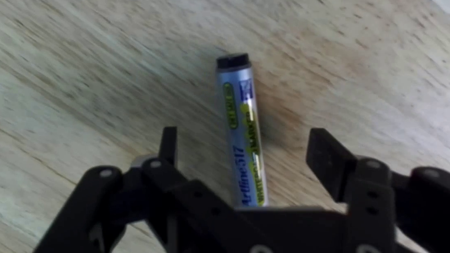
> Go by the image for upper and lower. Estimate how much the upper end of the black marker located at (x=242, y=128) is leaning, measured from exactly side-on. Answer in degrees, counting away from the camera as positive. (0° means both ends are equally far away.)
-21
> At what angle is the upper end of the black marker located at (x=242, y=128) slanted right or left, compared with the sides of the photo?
Left by 8 degrees.
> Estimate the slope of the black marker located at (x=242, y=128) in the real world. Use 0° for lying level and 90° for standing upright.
1 degree.
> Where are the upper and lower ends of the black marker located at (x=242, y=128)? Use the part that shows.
(x=232, y=54) and (x=254, y=206)
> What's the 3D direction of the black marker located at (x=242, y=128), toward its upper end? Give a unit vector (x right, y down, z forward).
(-0.14, -0.94, -0.32)
